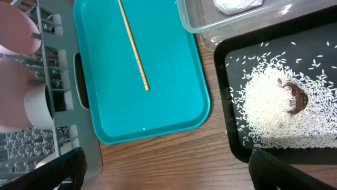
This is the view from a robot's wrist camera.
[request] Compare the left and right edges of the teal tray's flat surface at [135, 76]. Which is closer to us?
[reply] the right edge
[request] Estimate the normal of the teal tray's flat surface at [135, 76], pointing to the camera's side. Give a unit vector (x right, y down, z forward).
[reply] x=-0.46, y=0.01, z=-0.89
